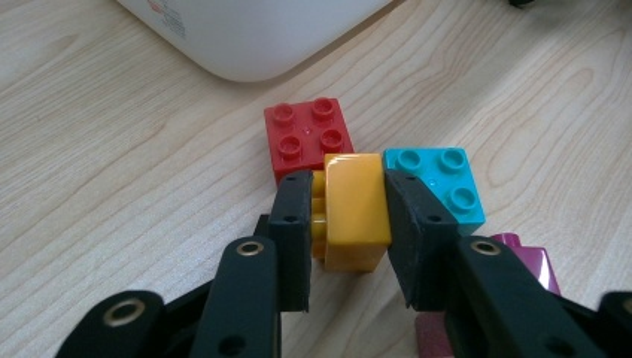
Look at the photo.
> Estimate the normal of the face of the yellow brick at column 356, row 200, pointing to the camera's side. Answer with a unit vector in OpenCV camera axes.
x=0.09, y=-0.44, z=-0.89
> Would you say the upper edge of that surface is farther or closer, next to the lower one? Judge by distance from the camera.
farther
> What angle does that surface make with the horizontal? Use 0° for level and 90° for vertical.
6°
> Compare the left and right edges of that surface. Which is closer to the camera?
left
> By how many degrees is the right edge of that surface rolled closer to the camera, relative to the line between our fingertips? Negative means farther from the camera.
-5
